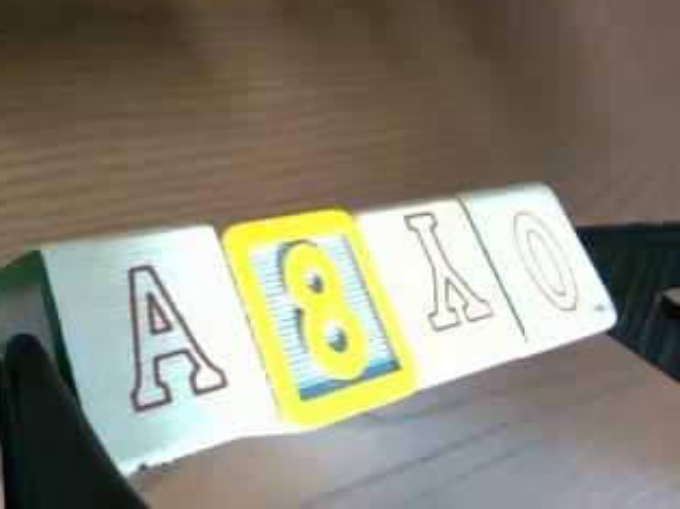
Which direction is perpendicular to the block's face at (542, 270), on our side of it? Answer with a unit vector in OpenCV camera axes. x=0.71, y=-0.18, z=-0.68
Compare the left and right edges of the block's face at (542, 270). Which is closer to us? left
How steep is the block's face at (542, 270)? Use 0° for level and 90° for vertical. 22°
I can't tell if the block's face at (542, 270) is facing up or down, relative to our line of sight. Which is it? up
